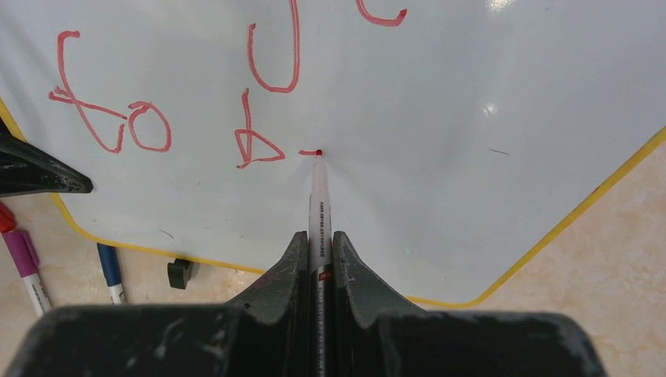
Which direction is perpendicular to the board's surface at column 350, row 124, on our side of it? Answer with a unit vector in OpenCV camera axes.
(-0.10, 0.70, -0.70)
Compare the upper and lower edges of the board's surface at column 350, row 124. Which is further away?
lower
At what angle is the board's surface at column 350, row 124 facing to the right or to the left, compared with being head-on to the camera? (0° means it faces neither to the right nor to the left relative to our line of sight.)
5° left
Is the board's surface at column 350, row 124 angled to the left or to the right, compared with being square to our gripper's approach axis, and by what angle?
6° left
